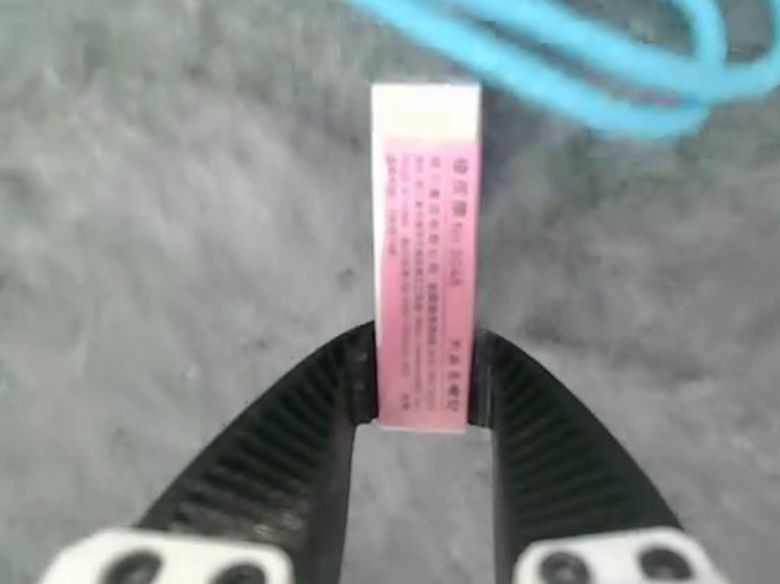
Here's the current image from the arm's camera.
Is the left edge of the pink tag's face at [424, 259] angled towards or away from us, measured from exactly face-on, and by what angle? 4° away
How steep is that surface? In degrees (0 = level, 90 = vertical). 2°
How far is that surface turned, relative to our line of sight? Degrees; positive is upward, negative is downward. -23
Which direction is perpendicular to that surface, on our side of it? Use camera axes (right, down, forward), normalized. x=-0.12, y=0.43, z=-0.89
